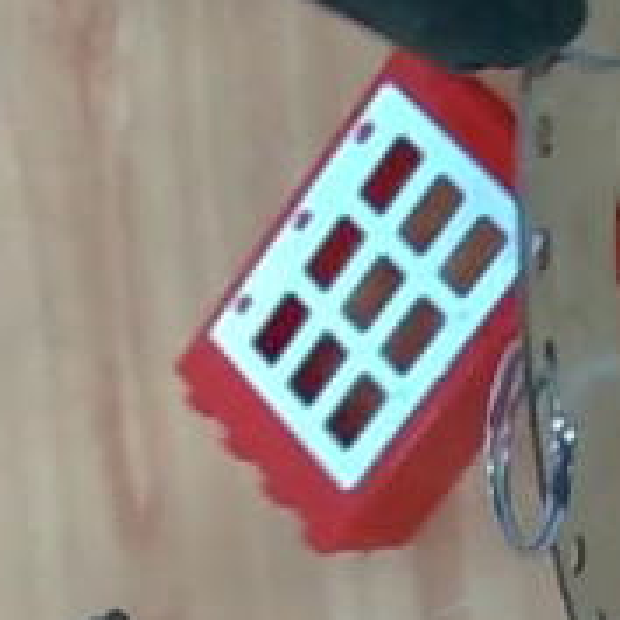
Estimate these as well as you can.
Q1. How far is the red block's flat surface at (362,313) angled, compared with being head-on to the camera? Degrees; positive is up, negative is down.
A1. 6

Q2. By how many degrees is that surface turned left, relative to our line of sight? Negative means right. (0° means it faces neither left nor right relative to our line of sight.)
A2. 34

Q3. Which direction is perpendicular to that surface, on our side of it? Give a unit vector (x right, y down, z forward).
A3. [-0.59, -0.09, -0.80]

